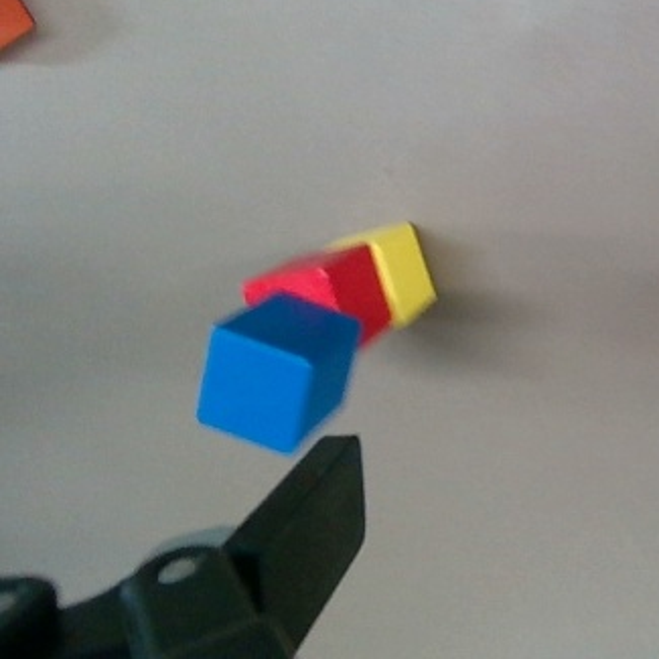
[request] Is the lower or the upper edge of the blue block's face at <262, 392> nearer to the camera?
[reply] The upper edge.
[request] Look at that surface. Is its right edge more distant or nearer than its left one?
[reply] Nearer.
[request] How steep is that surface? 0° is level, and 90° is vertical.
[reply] 2°.
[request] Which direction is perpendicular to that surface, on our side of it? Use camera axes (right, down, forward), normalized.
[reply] x=-0.44, y=0.33, z=-0.84
